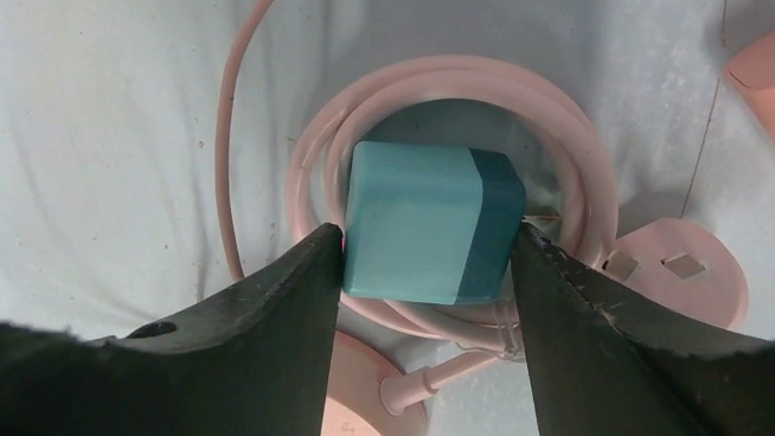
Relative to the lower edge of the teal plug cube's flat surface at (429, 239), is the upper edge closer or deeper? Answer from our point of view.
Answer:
Closer.
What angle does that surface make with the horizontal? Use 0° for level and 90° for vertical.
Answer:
14°.
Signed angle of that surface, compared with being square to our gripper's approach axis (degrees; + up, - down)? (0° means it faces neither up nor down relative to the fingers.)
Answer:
26
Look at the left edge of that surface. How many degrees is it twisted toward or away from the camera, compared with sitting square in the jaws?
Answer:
2° toward.
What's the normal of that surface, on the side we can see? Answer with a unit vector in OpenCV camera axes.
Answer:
x=-0.04, y=0.50, z=-0.87
